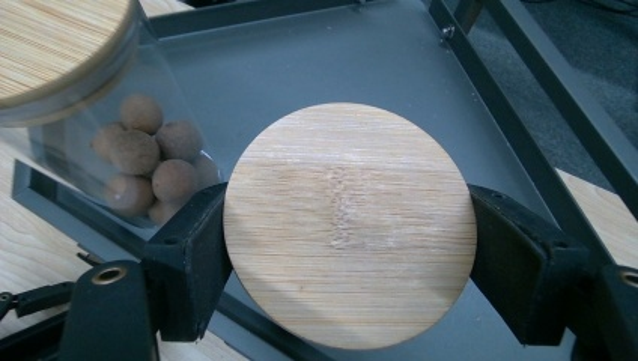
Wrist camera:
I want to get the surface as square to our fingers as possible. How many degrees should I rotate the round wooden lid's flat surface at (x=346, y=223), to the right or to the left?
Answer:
turn it left by 1°
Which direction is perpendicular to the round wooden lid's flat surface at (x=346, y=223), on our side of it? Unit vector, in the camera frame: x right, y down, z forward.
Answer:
x=0.02, y=-0.13, z=-0.99
